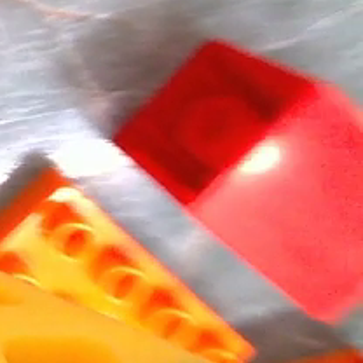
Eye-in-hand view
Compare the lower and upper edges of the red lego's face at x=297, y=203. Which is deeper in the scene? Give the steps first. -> Normal (right, down, forward): (0.45, 0.43, -0.78)
Result: the lower edge
